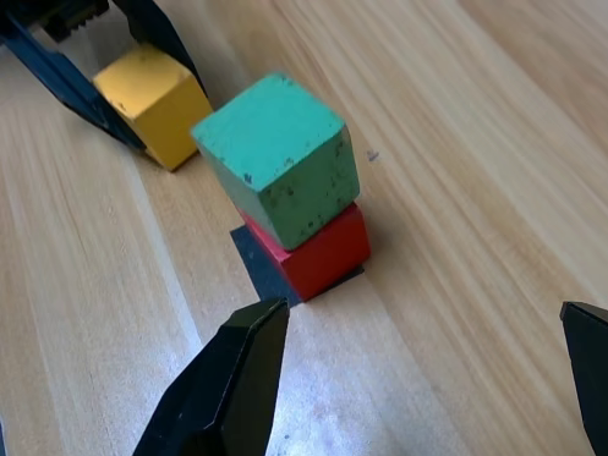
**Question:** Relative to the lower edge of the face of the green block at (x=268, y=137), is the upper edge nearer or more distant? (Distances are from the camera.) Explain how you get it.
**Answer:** Normal (right, down, forward): [-0.23, -0.57, -0.79]
Result: More distant.

